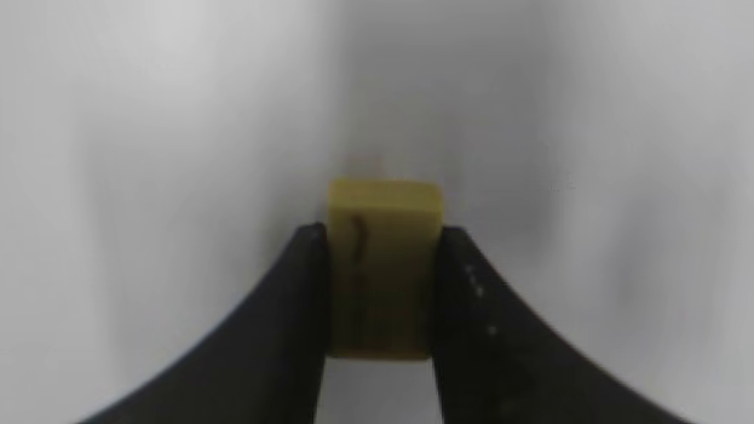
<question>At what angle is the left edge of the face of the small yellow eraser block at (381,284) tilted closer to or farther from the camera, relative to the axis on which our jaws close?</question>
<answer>1 degree farther</answer>
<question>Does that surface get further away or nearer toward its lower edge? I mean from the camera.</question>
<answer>further away</answer>
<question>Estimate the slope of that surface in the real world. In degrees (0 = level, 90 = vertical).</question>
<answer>8 degrees</answer>
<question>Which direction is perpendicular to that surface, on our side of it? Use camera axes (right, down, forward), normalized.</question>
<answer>(-0.01, 0.34, -0.94)</answer>
